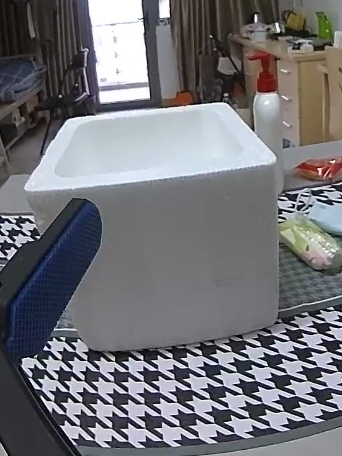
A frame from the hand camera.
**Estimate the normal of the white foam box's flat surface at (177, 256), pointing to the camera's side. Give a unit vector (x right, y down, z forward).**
x=0.07, y=0.52, z=-0.85

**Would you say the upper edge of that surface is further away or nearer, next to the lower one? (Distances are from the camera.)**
nearer

